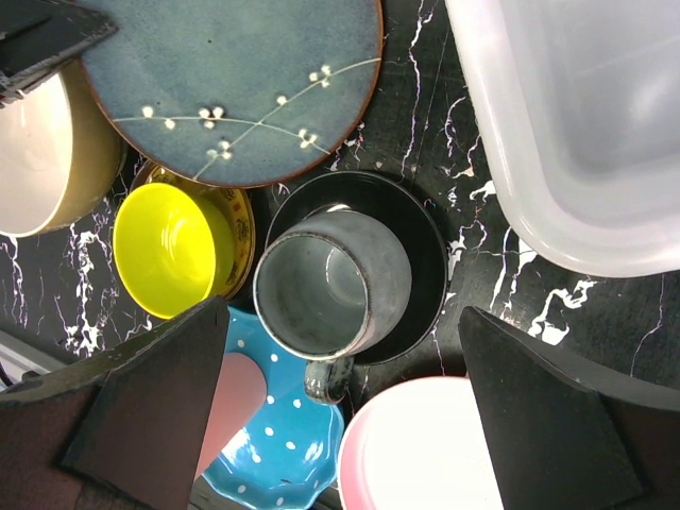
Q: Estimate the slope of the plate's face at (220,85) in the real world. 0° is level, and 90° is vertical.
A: 31 deg
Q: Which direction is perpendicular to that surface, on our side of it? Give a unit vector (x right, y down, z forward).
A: [0.12, 0.24, -0.96]
